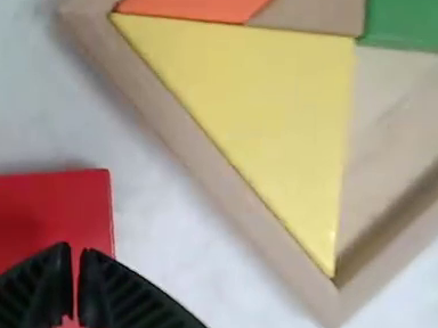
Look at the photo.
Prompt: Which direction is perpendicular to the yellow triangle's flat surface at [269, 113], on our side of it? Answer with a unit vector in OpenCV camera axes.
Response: x=0.37, y=0.07, z=-0.93

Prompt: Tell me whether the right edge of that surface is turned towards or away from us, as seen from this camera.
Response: away from us

